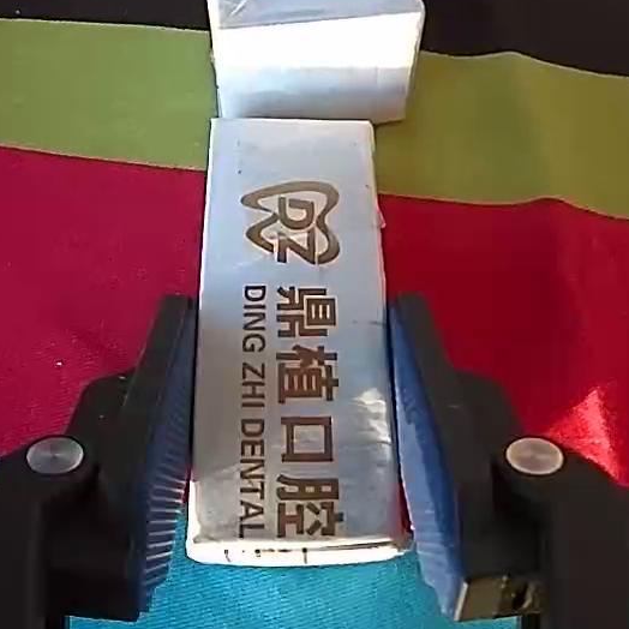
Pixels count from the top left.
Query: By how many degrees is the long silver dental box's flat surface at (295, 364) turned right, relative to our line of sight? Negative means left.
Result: 1
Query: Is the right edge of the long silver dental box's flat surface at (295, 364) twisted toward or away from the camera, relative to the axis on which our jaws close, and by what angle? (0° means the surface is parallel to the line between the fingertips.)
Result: toward by 1 degree
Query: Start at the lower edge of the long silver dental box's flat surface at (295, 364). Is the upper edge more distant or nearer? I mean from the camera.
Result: more distant
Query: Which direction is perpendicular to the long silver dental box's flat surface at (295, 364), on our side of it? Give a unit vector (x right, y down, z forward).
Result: x=0.03, y=-0.40, z=-0.92
